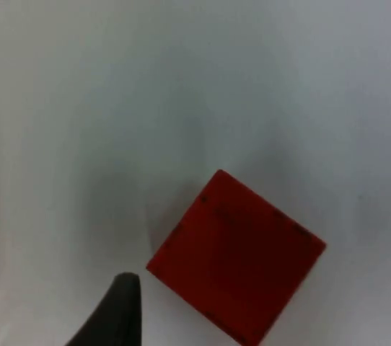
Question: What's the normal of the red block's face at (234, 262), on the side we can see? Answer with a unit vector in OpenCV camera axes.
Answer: x=0.00, y=-0.25, z=-0.97

